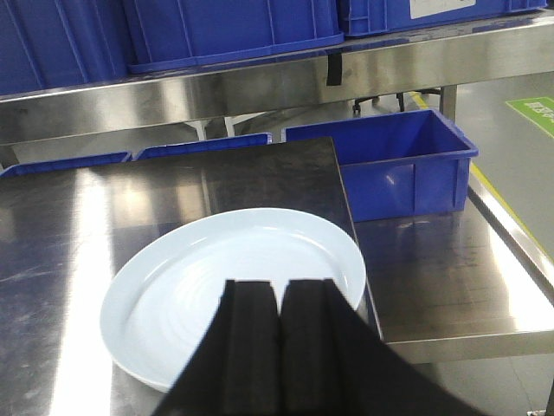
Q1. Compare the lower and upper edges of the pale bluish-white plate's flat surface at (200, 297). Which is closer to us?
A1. the lower edge

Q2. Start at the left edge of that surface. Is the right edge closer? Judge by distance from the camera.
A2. yes

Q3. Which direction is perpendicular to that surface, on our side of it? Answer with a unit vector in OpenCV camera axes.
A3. (-0.13, -0.84, -0.53)

